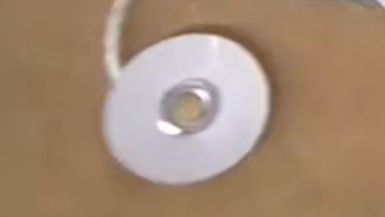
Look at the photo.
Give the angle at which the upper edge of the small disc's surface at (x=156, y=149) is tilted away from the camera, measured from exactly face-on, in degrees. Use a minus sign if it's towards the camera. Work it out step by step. Normal (right, down, forward): [0.01, -0.29, -0.96]
Result: 15
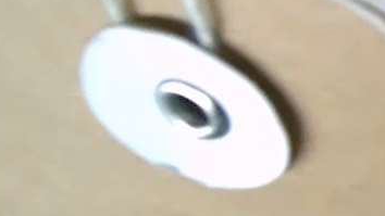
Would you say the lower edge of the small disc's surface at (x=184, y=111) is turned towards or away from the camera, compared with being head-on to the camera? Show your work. Normal (right, down, forward): [-0.48, 0.75, -0.46]
Result: Away from the camera.
